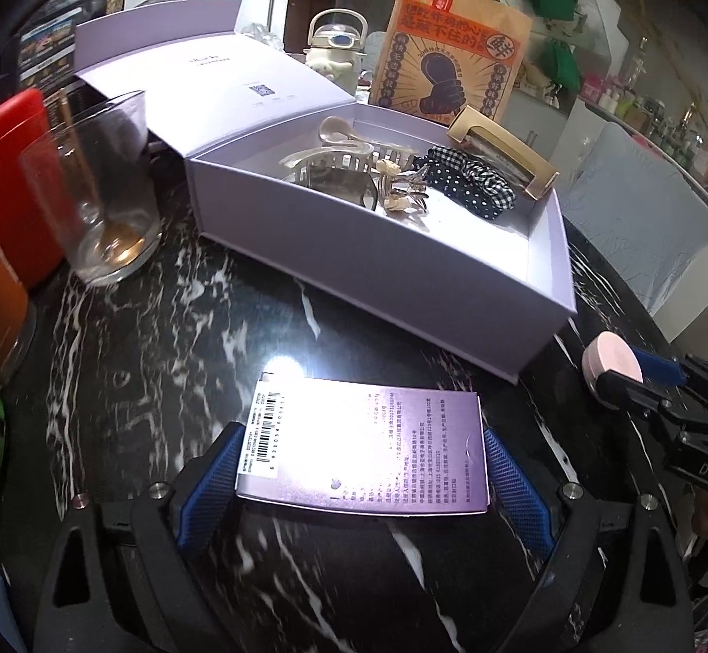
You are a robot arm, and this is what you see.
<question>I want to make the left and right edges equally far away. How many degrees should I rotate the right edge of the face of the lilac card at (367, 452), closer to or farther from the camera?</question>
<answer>turn it closer to the camera by 3°</answer>
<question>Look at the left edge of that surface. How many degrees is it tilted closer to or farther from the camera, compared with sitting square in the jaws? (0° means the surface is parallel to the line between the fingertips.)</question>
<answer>closer by 1°</answer>
